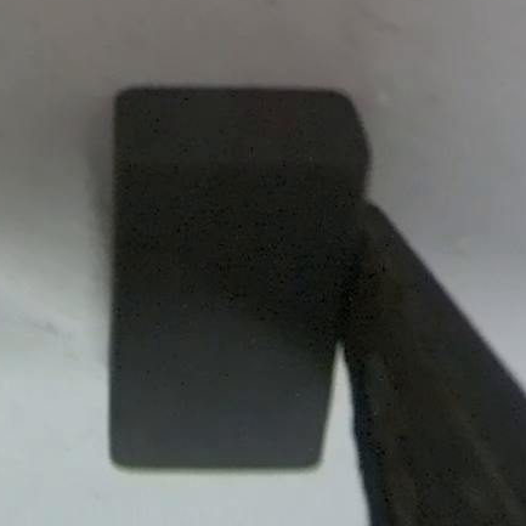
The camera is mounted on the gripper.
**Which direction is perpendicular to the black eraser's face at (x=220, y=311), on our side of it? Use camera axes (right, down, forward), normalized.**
[0.13, 0.77, -0.63]

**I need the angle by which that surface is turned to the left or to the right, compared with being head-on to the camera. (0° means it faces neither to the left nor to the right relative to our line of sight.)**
8° to the right.

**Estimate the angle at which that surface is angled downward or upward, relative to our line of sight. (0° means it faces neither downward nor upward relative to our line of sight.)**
53° downward.

